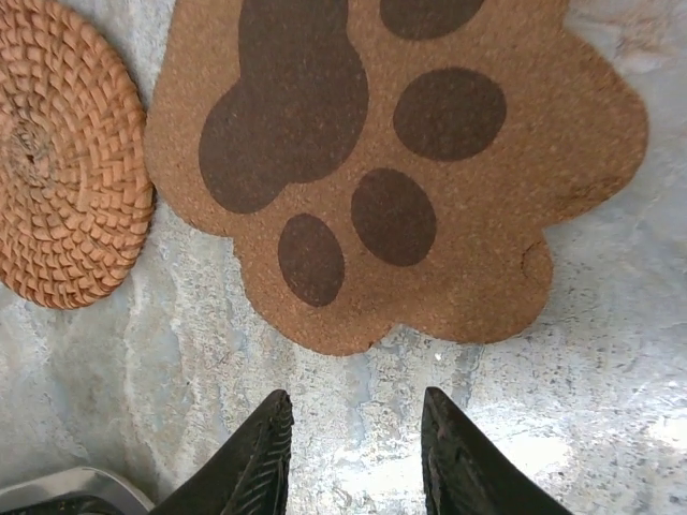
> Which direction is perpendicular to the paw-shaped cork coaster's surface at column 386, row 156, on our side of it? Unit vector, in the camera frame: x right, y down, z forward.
(-0.37, 0.21, -0.91)
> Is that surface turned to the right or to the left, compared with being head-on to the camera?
Left.
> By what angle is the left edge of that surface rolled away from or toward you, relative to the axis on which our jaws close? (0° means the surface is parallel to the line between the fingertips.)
Away by 20°.
